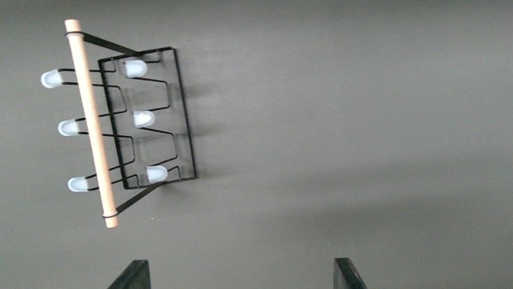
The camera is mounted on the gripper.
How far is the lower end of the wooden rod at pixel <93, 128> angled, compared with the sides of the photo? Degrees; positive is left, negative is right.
-11

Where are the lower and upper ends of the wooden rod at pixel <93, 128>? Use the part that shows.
<113, 227> and <72, 19>

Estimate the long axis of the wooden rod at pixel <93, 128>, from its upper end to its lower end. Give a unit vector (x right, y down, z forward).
x=0.10, y=0.98, z=0.15

